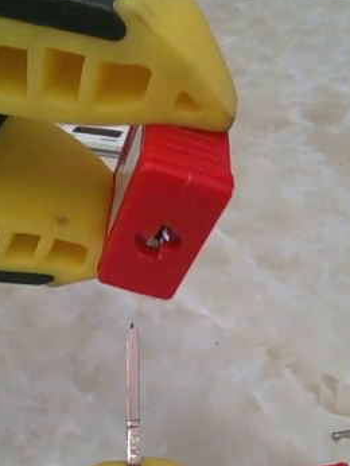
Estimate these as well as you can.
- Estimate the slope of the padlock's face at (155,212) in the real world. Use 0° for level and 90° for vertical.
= 85°.
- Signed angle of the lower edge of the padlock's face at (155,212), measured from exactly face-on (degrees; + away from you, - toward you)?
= 39
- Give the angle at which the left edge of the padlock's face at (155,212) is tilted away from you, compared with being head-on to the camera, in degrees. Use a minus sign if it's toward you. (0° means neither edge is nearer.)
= 5
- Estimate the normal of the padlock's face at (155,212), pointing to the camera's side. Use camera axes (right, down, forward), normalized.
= (-0.04, 0.66, -0.75)
